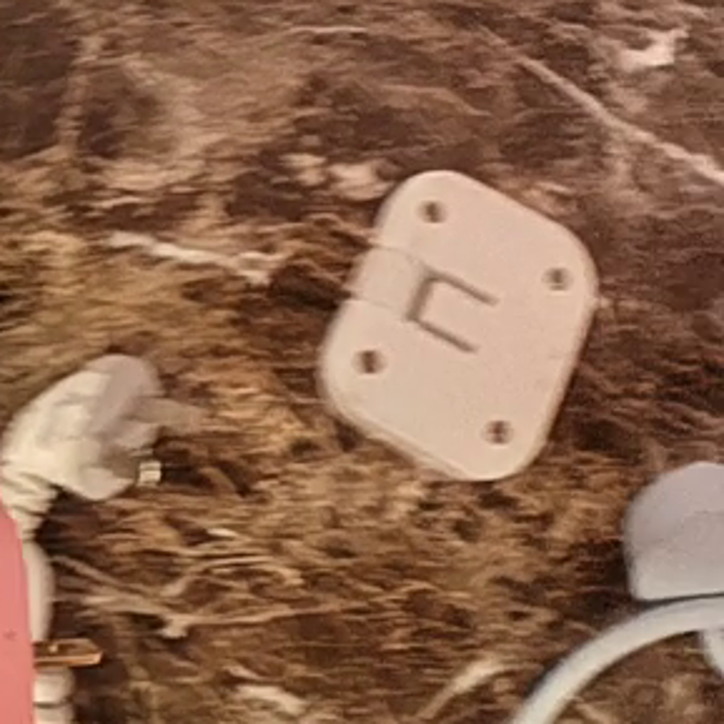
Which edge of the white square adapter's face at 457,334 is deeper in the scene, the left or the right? Right.
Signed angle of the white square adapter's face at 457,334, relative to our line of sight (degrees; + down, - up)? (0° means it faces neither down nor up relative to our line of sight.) -11
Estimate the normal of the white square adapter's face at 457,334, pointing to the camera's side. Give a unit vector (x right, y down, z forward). x=0.16, y=-0.16, z=-0.97
